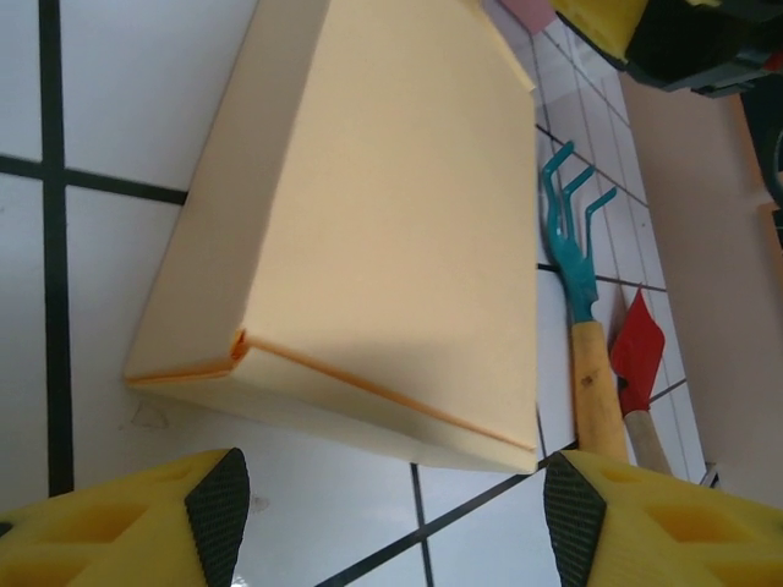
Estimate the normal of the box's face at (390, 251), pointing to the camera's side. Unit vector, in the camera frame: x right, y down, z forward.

(0.73, -0.19, -0.66)

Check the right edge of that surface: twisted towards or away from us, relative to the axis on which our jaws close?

away

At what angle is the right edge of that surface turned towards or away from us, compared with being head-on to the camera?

away by 49 degrees

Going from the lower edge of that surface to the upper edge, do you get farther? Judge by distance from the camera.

yes

